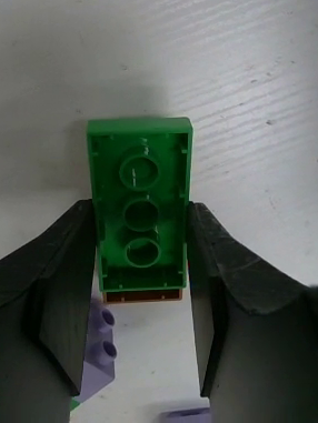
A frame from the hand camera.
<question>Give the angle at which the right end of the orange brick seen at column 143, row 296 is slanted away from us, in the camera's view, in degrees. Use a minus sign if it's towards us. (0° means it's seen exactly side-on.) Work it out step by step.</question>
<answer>Ends: right column 181, row 294; left column 105, row 298
Axis, left to right (right, down, forward): (1.00, -0.04, 0.06)
Result: 1</answer>
